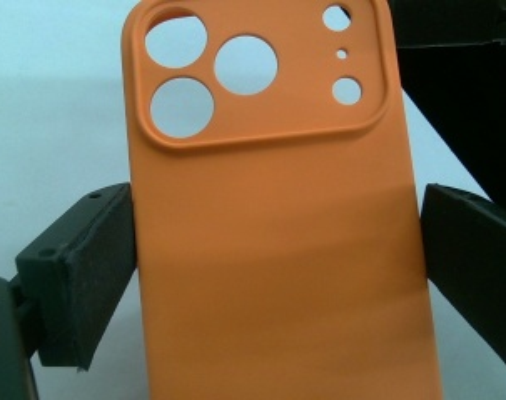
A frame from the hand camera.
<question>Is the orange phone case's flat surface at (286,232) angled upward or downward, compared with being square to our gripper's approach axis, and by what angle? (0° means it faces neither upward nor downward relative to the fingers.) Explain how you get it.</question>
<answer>Normal (right, down, forward): x=0.01, y=-0.06, z=-1.00
Fingers: x=-0.04, y=-0.30, z=0.95
Result: upward by 21 degrees</answer>
